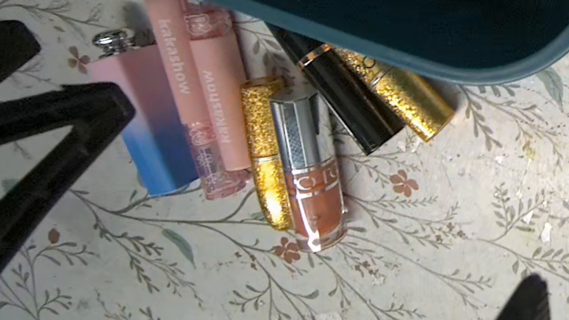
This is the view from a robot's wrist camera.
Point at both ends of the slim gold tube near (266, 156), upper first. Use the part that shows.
(252, 79) and (280, 233)
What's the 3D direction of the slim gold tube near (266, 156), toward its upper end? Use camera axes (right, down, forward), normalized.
[-0.20, -0.93, -0.31]
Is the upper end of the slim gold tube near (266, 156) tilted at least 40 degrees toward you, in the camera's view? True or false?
false
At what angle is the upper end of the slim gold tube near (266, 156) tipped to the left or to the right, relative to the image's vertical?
10 degrees to the left
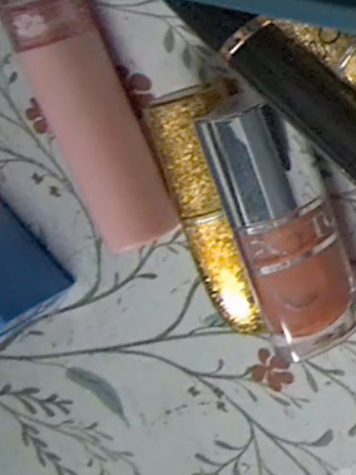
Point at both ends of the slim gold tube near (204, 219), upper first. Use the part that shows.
(158, 97) and (249, 340)
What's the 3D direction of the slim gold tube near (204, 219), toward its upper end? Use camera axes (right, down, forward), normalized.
[-0.36, -0.91, -0.22]
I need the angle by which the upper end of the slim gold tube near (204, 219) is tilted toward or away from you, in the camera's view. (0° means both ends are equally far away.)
13 degrees toward me
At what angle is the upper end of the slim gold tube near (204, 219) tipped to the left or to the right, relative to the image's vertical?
20 degrees to the left
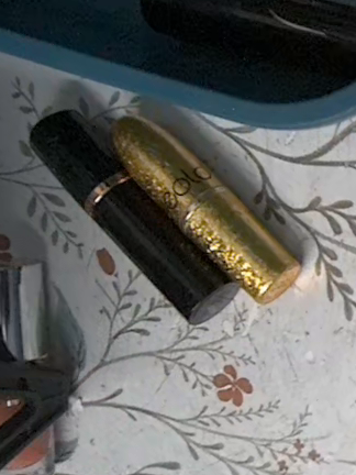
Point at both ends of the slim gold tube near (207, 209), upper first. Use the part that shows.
(118, 119) and (287, 291)
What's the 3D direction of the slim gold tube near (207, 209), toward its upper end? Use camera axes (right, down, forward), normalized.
[-0.63, -0.68, 0.38]
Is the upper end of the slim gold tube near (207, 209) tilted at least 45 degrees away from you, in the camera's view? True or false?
false
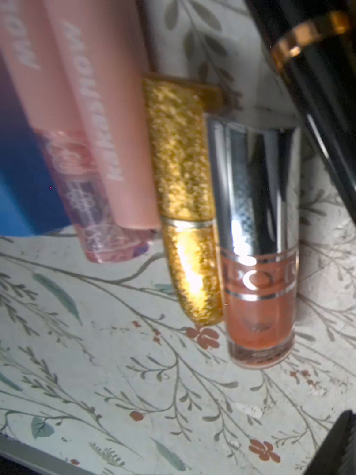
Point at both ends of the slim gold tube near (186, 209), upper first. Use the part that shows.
(168, 77) and (202, 326)
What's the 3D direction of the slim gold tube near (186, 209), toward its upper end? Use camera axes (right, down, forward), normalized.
[-0.10, -0.91, -0.41]
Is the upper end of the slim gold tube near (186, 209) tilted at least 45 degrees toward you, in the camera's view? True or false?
false
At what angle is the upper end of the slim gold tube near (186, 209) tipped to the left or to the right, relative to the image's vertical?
8 degrees to the left
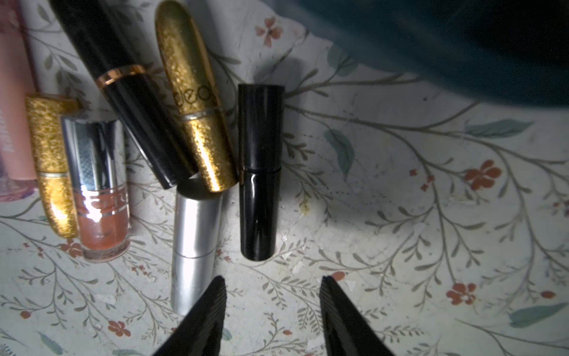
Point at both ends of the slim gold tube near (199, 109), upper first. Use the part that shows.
(167, 0) and (223, 190)
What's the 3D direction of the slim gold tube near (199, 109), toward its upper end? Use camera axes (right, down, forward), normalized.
[-0.20, -0.92, -0.33]
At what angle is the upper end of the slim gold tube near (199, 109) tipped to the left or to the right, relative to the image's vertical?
17 degrees to the left
